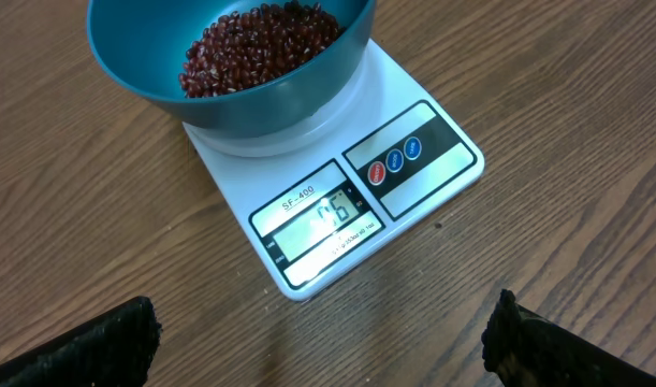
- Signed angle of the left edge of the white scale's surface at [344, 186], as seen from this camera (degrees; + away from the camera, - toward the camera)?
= 3
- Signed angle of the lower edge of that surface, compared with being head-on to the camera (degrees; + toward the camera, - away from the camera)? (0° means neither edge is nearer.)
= 18
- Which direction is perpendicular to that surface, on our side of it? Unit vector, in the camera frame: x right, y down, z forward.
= [-0.10, -0.30, -0.95]
